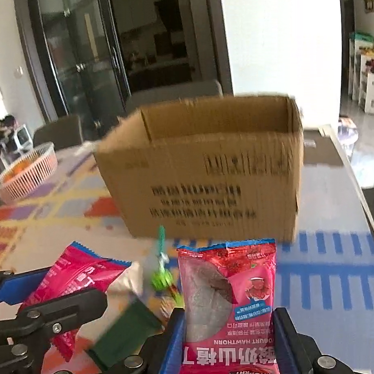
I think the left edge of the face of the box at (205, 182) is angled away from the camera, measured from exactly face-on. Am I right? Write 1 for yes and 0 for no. 1
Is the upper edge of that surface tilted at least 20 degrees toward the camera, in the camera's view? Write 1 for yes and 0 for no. 1
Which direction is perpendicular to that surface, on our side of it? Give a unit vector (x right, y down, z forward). (-0.27, 0.61, -0.74)
